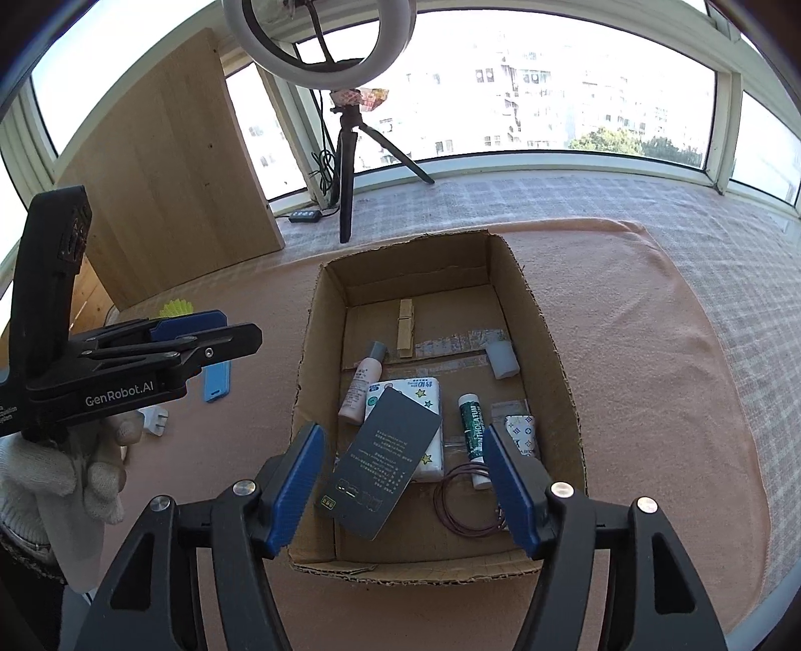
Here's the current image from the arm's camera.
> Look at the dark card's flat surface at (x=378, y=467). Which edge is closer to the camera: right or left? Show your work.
Normal (right, down, forward): [-0.27, -0.67, -0.69]
Result: the right edge
